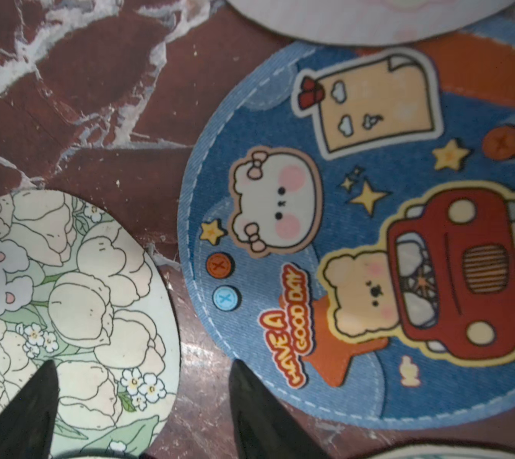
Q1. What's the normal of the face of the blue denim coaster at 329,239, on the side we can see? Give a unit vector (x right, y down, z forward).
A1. x=0.19, y=0.12, z=-0.98

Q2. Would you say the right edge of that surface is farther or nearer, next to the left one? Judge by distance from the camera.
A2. Farther

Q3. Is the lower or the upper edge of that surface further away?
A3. Lower

